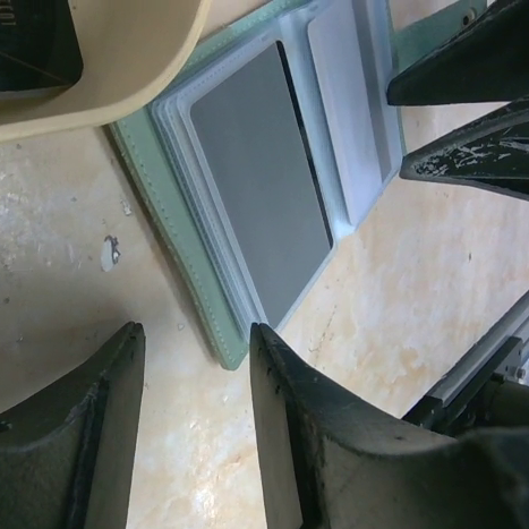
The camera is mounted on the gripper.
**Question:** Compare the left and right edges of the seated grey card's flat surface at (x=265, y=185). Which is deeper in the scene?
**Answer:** Right.

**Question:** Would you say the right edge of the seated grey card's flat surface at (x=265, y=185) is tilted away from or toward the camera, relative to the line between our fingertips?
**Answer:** Away.

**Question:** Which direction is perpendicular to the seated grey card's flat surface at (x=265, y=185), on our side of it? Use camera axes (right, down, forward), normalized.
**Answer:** [0.82, 0.10, -0.57]

